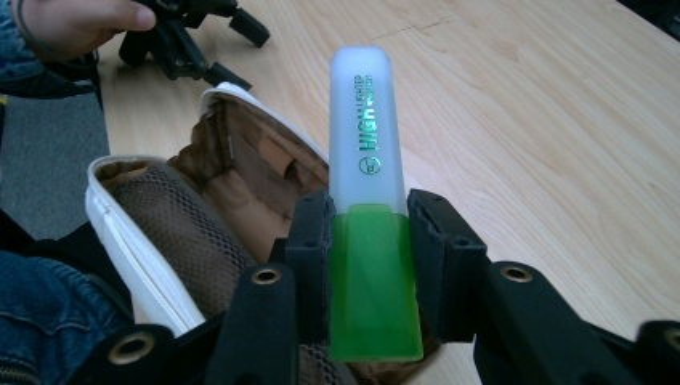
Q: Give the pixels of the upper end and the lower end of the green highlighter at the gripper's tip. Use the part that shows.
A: 357,46 and 379,360
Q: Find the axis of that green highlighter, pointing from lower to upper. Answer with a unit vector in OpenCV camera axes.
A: [-0.02, -0.89, 0.46]
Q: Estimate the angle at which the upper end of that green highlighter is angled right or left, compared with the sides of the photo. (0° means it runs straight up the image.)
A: left by 4 degrees
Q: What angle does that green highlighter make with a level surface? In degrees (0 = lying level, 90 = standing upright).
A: 4 degrees
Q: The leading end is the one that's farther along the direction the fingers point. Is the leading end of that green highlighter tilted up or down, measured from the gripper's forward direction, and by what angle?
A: up by 45 degrees
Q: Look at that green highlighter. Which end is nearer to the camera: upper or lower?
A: lower
